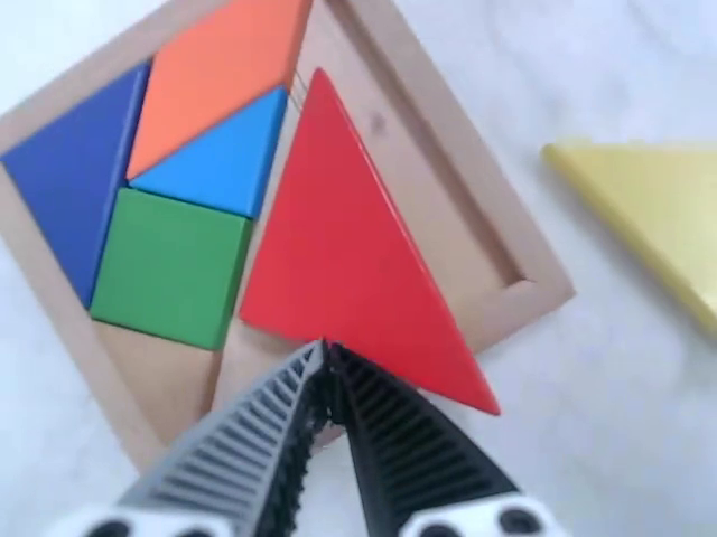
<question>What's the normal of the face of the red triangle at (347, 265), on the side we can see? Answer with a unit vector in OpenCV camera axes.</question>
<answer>x=-0.18, y=-0.01, z=-0.98</answer>
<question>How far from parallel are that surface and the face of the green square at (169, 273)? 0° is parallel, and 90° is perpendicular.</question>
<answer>6 deg</answer>
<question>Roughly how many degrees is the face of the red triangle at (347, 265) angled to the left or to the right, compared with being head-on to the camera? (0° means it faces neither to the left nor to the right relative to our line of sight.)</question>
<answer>to the left by 12 deg</answer>
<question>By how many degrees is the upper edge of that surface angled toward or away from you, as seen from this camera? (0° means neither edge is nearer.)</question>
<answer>away from me by 1 deg</answer>
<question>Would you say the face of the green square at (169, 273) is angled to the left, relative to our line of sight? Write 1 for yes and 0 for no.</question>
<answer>1</answer>
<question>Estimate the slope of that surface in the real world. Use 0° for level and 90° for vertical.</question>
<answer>2 deg</answer>
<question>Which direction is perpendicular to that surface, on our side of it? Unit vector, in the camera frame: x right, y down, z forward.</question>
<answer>x=-0.08, y=0.01, z=-1.00</answer>
